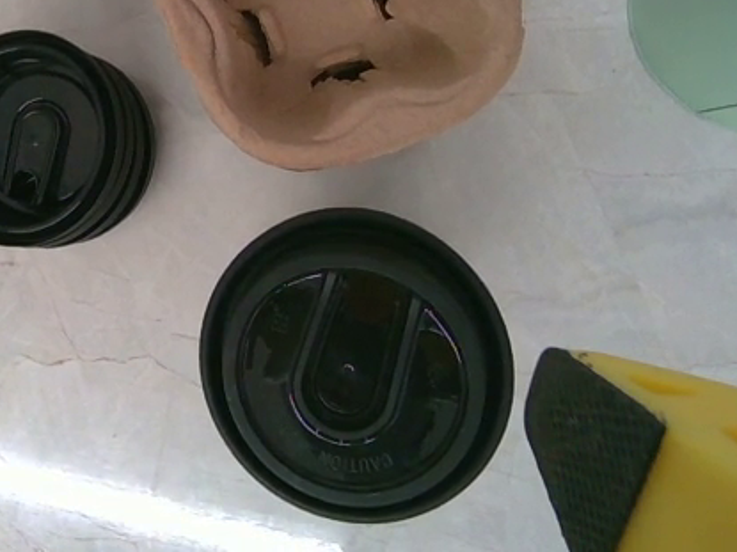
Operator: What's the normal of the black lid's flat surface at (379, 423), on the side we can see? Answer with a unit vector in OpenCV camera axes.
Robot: [0.00, 0.10, -0.99]
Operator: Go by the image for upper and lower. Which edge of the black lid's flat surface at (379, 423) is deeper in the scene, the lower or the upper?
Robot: The lower edge.
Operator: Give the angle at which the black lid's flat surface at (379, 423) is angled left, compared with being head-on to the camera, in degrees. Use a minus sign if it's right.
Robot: 0
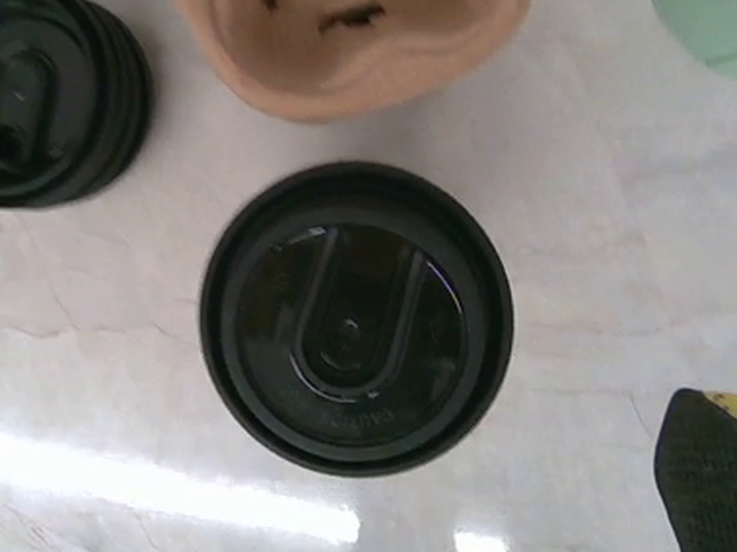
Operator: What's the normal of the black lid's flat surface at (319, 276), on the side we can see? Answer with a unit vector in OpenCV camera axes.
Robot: [-0.04, 0.17, -0.98]
